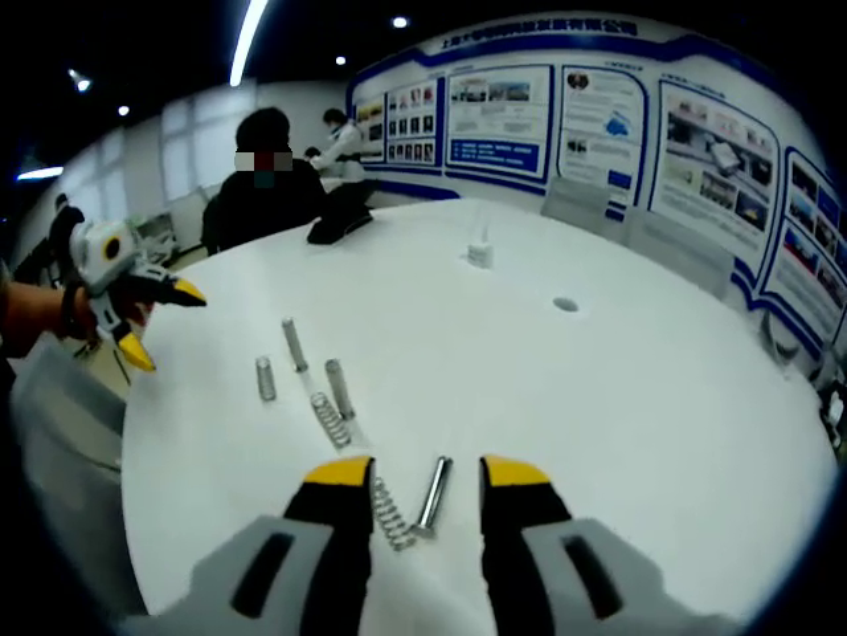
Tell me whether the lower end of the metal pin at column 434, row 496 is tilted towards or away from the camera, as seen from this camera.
towards the camera
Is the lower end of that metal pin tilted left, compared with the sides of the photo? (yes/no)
yes
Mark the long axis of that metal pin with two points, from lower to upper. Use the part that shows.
column 421, row 536 and column 446, row 456
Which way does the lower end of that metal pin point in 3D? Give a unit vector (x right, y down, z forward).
x=-0.27, y=0.42, z=-0.86
